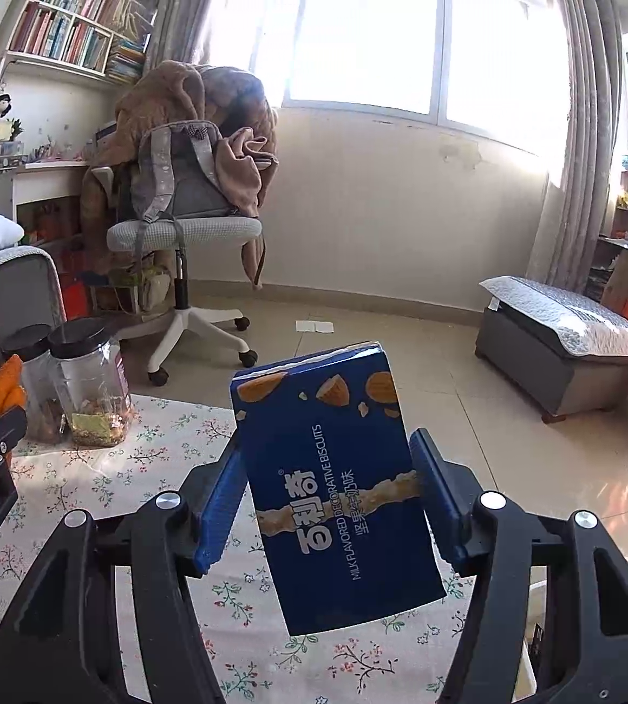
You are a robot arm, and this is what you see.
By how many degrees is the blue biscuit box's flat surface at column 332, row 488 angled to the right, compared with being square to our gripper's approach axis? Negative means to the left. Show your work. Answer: Normal (right, down, forward): [-0.08, -0.27, -0.96]
Fingers: [0.05, -0.25, 0.97]
Result: -2
